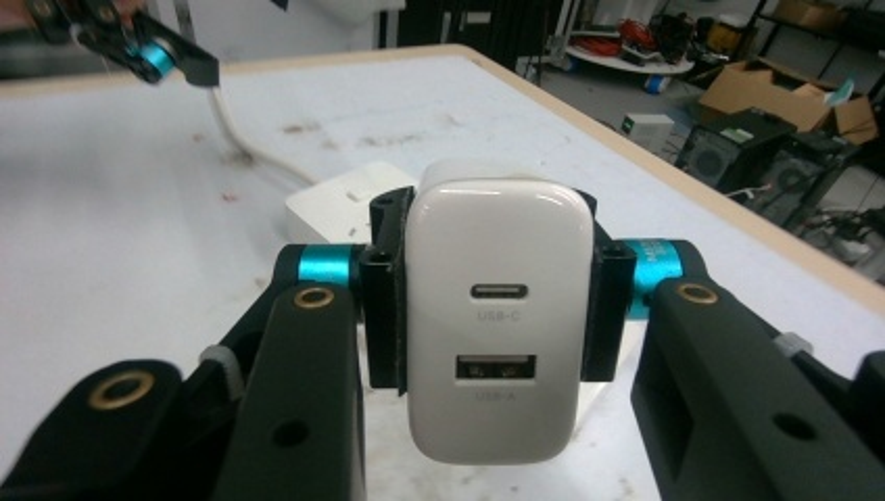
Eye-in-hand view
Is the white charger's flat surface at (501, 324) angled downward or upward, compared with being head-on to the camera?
down
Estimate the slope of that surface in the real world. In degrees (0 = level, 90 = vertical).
63°
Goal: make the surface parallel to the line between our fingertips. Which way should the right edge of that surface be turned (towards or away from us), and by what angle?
turn it 2° away from us
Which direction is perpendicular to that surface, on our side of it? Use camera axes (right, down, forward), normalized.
x=-0.02, y=0.24, z=-0.97
